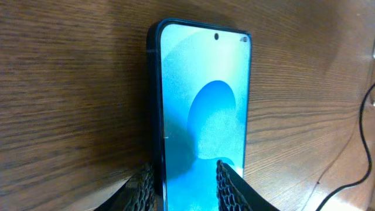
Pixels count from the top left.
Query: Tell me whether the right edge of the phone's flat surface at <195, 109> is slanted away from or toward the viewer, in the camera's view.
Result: Away from the viewer
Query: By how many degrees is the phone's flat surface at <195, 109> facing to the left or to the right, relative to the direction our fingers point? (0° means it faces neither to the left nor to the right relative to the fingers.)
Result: 38 deg to the right
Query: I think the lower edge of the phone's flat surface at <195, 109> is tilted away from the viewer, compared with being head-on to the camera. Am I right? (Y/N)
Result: Y
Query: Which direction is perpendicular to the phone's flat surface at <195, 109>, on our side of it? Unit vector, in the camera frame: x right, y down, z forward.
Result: [0.60, 0.16, -0.78]
